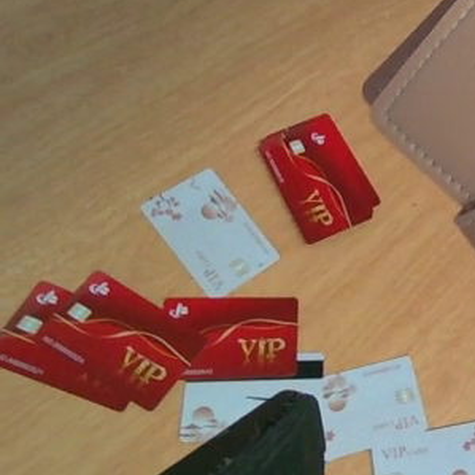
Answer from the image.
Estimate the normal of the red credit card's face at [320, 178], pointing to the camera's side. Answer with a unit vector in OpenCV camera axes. [-0.01, -0.33, -0.95]
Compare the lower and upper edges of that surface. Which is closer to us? Lower
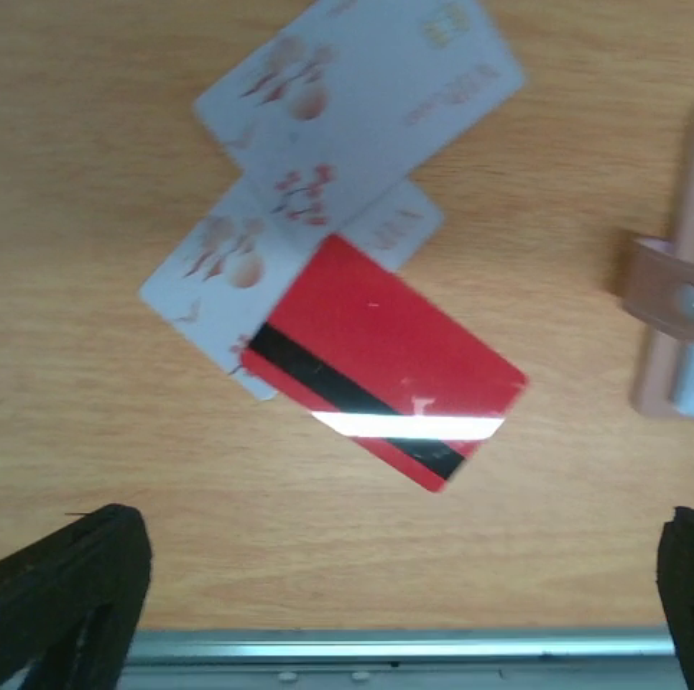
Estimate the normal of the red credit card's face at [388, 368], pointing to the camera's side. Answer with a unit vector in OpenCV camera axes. [0.00, 0.25, -0.97]
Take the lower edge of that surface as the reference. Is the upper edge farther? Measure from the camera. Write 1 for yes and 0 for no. 0
